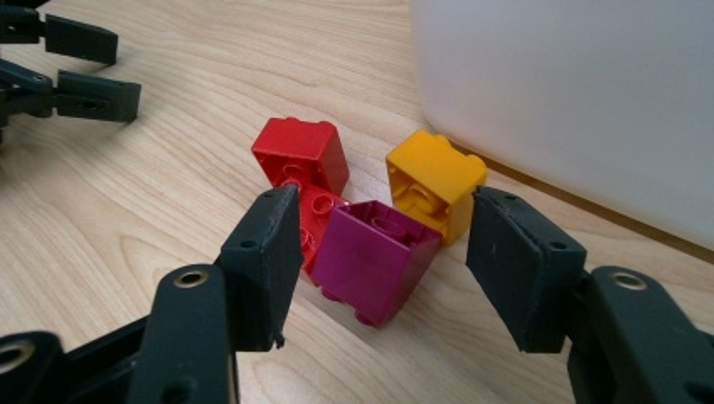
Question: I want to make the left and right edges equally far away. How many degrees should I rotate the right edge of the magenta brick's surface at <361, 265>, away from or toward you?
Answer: turn it away from me by 30 degrees

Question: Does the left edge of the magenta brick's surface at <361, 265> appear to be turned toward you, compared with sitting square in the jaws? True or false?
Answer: false

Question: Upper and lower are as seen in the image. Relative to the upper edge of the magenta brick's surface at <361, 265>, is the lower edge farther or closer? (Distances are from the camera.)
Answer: farther

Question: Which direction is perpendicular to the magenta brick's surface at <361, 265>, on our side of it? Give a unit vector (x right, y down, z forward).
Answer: (-0.49, 0.11, -0.87)

